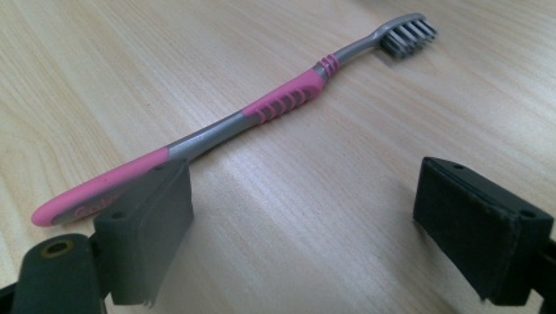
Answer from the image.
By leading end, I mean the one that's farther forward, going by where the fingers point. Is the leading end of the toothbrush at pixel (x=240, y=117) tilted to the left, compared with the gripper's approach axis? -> no
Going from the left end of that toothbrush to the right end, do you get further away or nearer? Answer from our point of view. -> further away
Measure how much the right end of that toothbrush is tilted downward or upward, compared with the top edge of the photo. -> 28 degrees up
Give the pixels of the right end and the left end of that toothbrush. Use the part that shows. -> (x=429, y=15) and (x=37, y=228)
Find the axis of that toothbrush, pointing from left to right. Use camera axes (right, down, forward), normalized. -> x=0.82, y=-0.50, z=0.26
